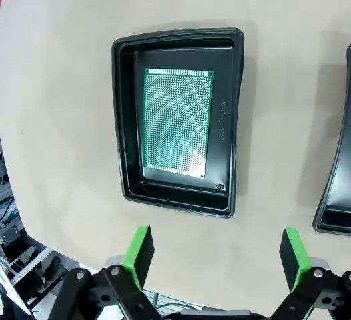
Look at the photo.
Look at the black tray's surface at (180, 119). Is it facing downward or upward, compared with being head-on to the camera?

Down

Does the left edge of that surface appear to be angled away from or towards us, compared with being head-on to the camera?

Away

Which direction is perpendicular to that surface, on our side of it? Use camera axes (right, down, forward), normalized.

[-0.39, 0.32, -0.87]

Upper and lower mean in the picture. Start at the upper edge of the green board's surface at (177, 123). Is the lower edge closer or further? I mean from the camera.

Further

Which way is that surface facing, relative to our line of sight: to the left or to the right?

Left

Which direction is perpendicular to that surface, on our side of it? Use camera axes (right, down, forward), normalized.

[-0.39, 0.31, -0.87]

